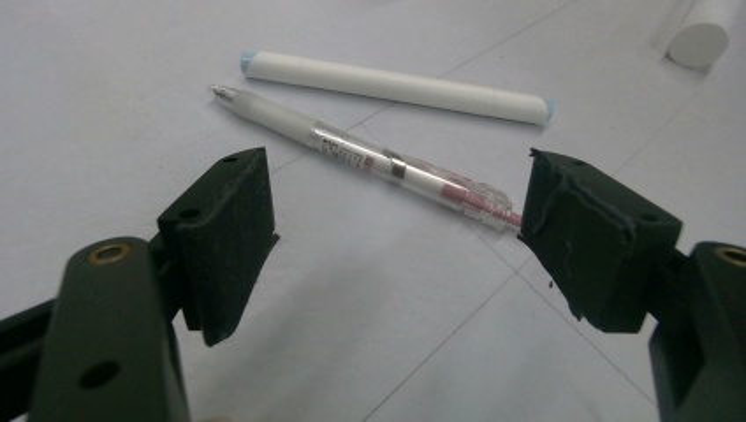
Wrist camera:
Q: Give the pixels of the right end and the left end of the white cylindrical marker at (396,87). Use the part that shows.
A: (552,112) and (241,62)
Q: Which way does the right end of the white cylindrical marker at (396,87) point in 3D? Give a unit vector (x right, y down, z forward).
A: [0.99, 0.16, 0.00]
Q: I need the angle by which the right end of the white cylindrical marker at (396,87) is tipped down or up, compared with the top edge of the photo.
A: 9 degrees down
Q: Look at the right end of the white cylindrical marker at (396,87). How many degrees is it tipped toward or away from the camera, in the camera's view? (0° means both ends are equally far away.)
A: 1 degree away from the camera
